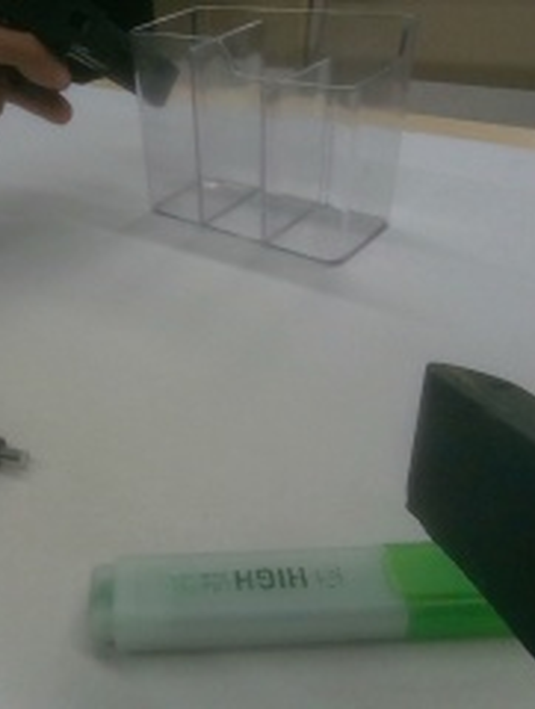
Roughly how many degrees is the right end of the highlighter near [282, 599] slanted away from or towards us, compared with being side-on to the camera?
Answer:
8 degrees away
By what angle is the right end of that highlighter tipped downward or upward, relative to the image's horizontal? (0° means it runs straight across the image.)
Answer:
3 degrees up
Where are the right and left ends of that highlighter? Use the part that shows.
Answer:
[498, 589] and [89, 607]
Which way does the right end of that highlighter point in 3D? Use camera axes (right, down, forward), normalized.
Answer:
(0.99, -0.07, 0.13)
